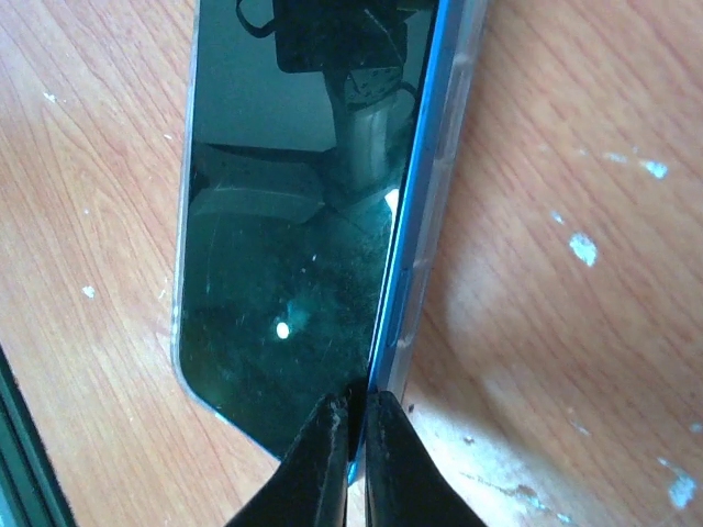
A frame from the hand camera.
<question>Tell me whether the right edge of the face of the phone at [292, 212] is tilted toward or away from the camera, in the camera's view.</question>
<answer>toward the camera</answer>
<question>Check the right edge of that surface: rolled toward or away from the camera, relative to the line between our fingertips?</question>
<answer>toward the camera</answer>
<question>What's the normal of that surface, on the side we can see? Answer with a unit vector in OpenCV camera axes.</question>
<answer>x=-0.56, y=0.10, z=-0.82</answer>
